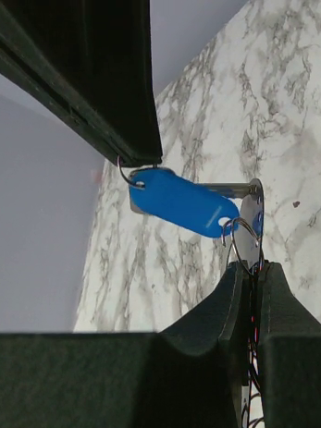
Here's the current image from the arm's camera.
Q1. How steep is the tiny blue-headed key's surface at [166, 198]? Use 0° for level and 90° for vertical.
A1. 71 deg.

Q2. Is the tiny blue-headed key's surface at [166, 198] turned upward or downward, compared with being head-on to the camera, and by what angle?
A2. Downward by 16 deg.

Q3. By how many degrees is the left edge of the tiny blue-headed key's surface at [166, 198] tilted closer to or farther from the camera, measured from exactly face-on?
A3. Farther from the camera by 1 deg.

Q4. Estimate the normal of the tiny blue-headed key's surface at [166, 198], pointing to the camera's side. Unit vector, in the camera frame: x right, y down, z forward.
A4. (-0.02, 0.31, -0.95)

